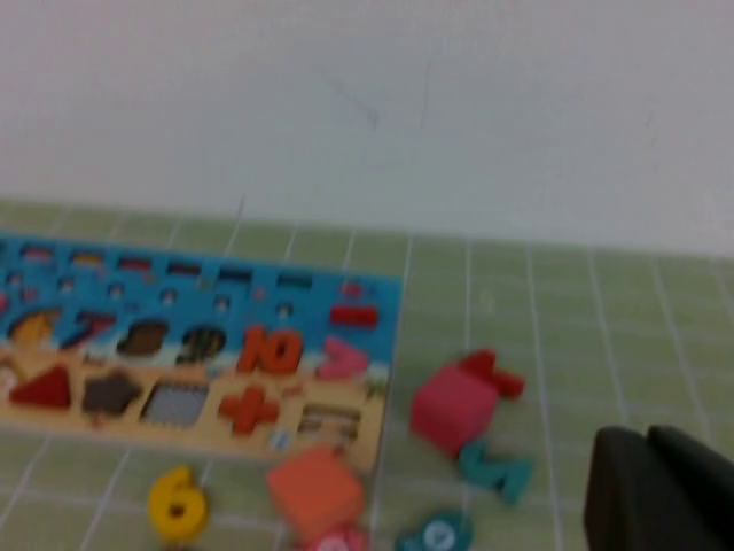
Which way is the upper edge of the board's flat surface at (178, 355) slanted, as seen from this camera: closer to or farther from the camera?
Farther
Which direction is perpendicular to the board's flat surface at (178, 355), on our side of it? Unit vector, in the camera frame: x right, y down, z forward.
x=0.05, y=-0.79, z=-0.61
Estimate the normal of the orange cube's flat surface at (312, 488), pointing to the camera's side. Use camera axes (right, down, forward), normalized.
x=0.04, y=-0.75, z=-0.66
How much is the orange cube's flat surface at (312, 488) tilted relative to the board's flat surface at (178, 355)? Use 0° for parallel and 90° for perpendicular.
3 degrees
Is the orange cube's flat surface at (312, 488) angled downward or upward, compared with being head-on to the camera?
Up
